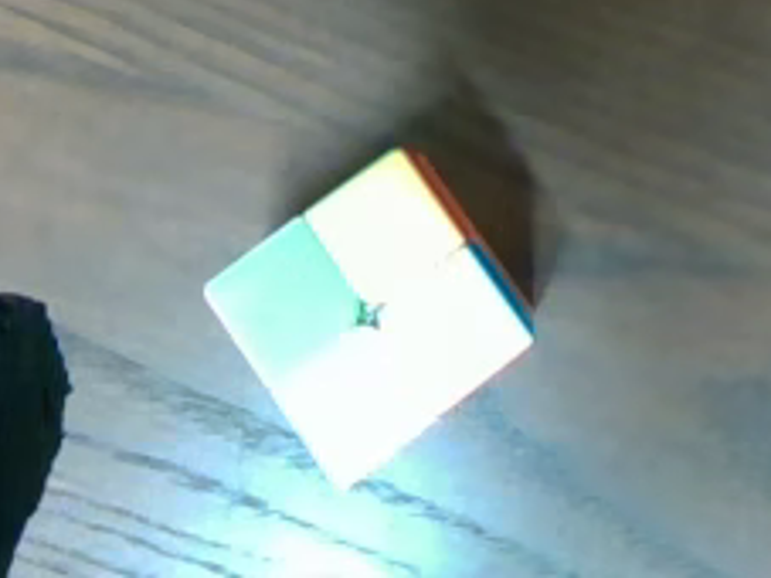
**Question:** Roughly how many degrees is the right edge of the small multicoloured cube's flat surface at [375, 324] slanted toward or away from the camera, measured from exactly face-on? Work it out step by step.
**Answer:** Normal (right, down, forward): [-0.13, 0.07, -0.99]
Result: toward the camera by 8 degrees

